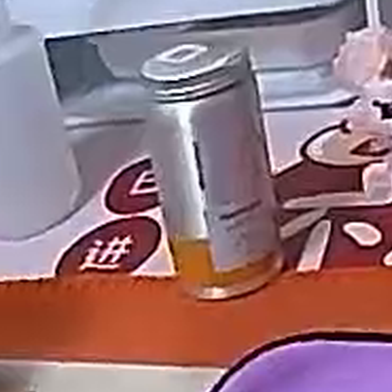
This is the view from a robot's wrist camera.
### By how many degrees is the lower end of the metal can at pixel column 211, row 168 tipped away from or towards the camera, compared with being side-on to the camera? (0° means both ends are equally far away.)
Away from the camera by 21°

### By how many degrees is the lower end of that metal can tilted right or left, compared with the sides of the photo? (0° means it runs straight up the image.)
Right by 5°

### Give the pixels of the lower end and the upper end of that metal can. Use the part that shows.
column 224, row 297 and column 202, row 39

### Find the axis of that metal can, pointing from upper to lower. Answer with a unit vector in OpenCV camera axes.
x=0.13, y=0.92, z=0.37

